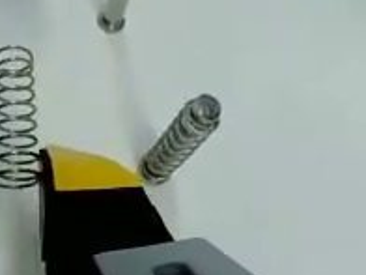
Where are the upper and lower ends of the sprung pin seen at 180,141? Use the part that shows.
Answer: 215,98 and 143,182
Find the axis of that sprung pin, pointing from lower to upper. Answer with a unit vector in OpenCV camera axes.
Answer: [0.40, -0.48, -0.78]
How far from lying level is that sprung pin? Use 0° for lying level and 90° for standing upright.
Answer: 88°.
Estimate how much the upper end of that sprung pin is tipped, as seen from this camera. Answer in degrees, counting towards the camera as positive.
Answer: 53
